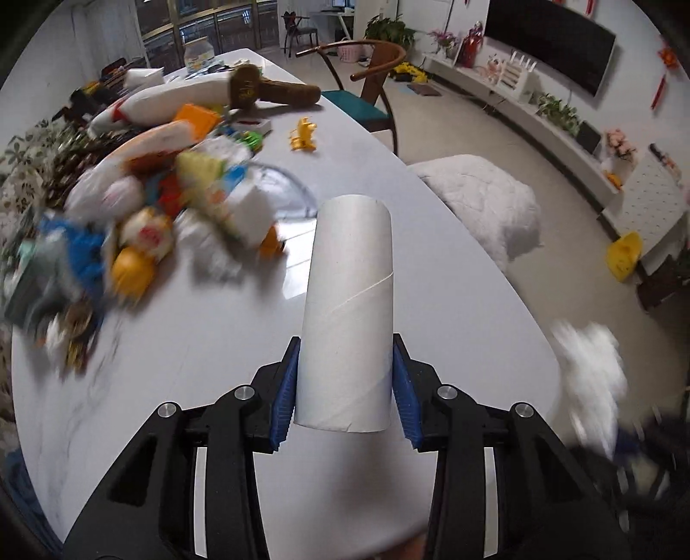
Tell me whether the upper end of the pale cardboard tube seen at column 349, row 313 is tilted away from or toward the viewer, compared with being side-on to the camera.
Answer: Away from the viewer.
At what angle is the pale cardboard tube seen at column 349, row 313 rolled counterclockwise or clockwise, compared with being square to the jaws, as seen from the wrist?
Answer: 3 deg clockwise.
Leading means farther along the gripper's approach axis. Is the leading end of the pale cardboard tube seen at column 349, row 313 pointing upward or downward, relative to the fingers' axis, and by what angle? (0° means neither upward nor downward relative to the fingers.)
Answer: 50 deg upward.
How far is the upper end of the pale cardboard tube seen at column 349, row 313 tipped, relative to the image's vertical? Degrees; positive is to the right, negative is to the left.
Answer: 2
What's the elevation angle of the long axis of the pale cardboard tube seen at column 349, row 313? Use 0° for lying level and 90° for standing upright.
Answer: 4 deg.
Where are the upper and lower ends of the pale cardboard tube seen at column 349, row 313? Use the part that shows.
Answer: column 353, row 194 and column 344, row 431
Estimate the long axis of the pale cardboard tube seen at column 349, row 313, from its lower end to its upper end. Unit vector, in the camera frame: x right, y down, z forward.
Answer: x=0.04, y=-0.91, z=0.42
